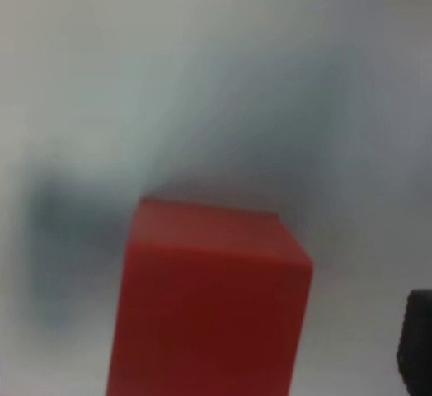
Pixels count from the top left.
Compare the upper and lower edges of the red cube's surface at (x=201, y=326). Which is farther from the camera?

lower

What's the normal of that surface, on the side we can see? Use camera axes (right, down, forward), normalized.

(0.10, 0.20, -0.97)

